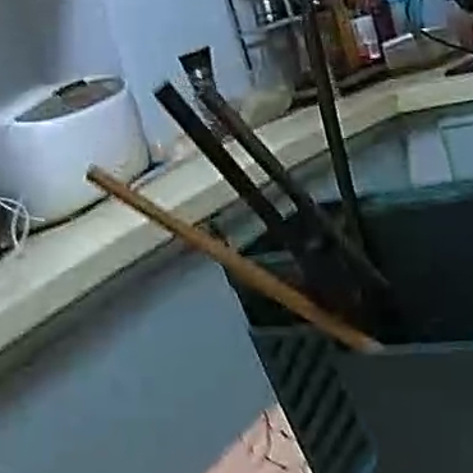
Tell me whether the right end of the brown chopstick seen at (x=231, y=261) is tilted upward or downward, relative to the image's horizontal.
down
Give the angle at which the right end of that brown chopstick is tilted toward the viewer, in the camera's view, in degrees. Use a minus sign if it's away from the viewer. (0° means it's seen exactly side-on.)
0
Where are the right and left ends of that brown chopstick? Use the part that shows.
(x=376, y=352) and (x=89, y=168)
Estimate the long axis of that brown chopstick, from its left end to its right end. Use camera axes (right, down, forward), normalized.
x=0.84, y=0.54, z=-0.02
